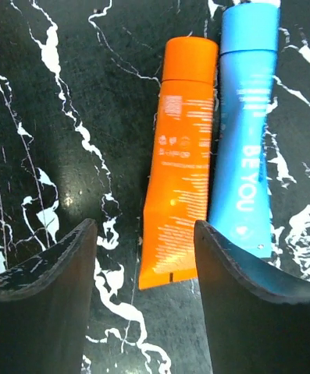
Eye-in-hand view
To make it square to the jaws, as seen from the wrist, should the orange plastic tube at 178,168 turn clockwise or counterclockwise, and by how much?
turn it 7 deg counterclockwise

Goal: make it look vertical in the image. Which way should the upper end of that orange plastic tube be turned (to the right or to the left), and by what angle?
turn it 7 deg to the left

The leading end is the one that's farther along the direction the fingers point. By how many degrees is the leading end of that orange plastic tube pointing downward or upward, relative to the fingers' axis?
55 deg upward

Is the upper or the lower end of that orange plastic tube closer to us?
the upper end

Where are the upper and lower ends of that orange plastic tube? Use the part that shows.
193,37 and 164,292

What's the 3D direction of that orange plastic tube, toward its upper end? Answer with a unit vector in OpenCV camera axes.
x=0.10, y=-0.97, z=-0.24

